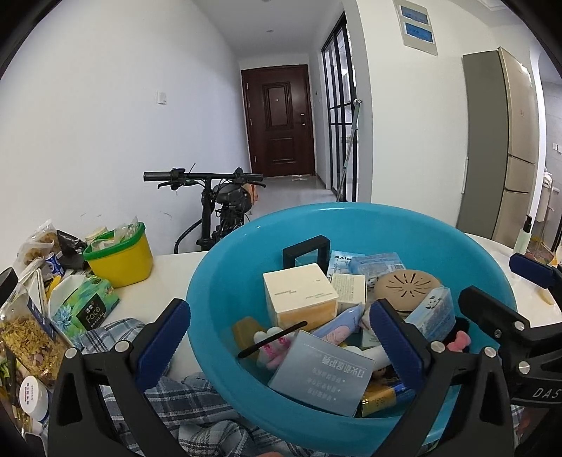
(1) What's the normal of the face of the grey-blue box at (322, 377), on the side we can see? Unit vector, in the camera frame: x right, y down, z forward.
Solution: [0.05, -0.63, -0.78]
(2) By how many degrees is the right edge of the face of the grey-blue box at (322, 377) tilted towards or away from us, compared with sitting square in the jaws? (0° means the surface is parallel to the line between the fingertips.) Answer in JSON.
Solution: {"direction": "away", "degrees": 2}
